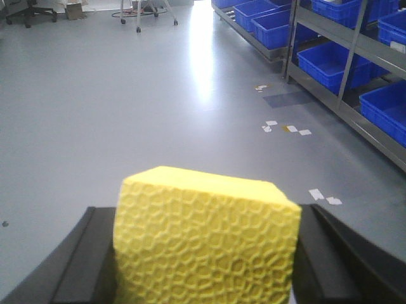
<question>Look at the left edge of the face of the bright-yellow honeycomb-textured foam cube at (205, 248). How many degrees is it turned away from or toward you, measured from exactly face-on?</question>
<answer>1° toward me.</answer>
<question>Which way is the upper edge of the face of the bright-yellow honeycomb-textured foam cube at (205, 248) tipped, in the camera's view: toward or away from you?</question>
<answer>Toward me.</answer>
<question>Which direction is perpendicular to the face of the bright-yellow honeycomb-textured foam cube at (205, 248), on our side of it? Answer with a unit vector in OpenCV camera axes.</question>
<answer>[0.02, 0.14, -0.99]</answer>
